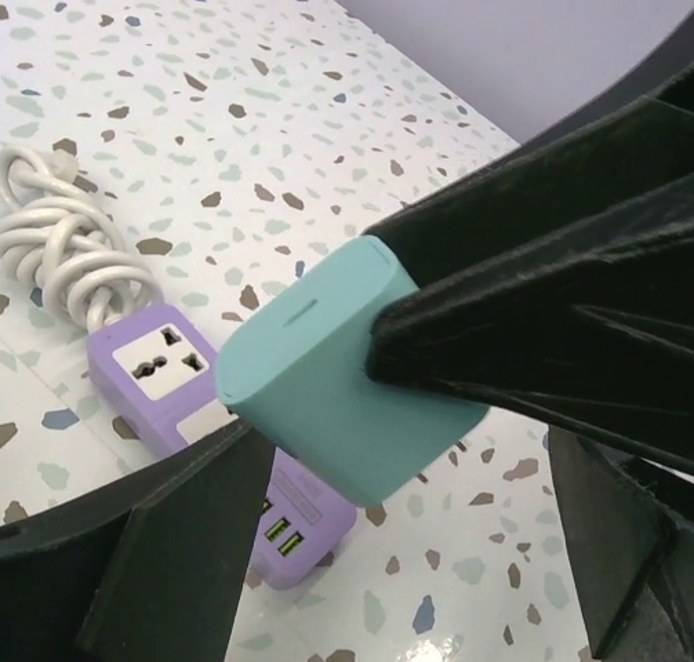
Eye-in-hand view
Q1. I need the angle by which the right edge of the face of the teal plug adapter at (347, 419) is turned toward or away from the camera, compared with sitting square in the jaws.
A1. Away from the camera by 19°.

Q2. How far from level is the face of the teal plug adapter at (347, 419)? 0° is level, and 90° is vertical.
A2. 54°.

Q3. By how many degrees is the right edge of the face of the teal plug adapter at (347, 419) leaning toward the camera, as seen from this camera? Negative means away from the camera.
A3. -12

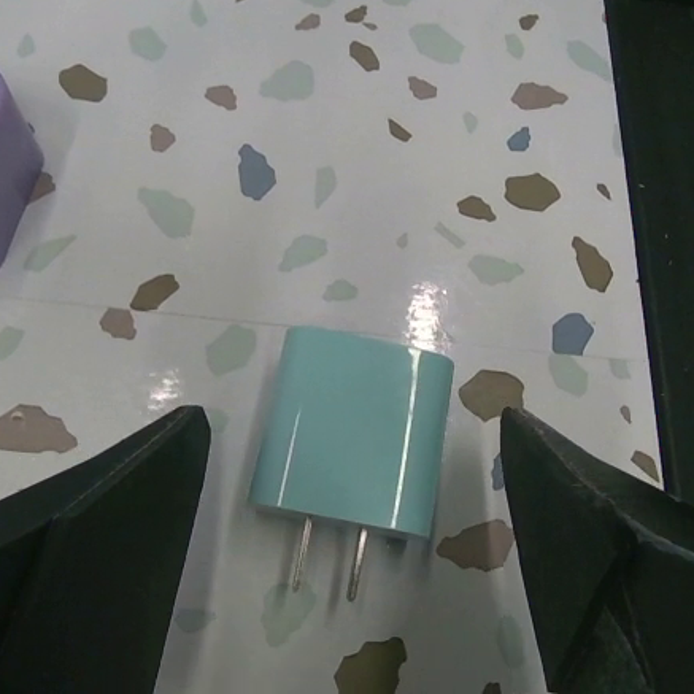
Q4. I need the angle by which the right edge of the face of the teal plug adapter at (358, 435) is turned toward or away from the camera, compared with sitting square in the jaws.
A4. Away from the camera by 12°.

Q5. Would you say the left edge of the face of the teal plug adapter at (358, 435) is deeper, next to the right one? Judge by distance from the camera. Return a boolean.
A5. False

